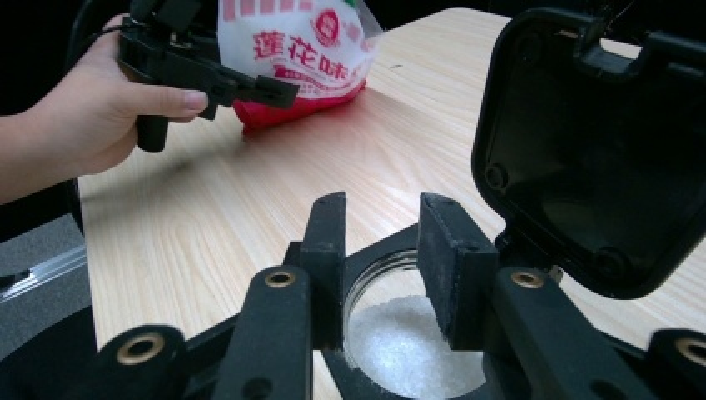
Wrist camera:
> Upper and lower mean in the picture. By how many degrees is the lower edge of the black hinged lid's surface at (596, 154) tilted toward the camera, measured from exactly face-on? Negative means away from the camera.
-18
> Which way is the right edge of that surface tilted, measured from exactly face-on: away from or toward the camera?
toward
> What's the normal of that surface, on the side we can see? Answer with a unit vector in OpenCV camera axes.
[-0.91, 0.31, -0.29]
